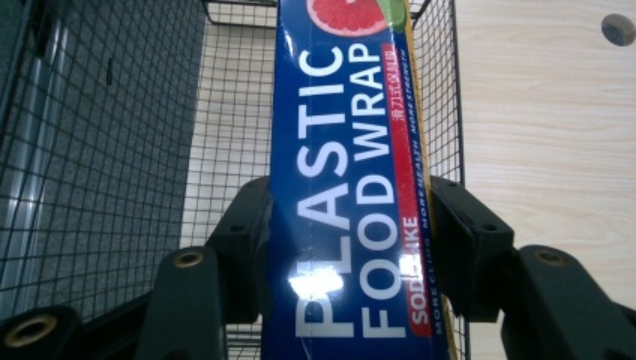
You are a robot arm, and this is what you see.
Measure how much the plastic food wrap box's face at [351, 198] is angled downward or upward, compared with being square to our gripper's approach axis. 38° up.
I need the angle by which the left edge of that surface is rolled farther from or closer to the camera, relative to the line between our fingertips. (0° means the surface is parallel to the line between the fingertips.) 5° farther.
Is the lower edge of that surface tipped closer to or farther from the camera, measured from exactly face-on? Closer.
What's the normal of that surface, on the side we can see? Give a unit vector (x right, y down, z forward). x=-0.09, y=-0.33, z=-0.94
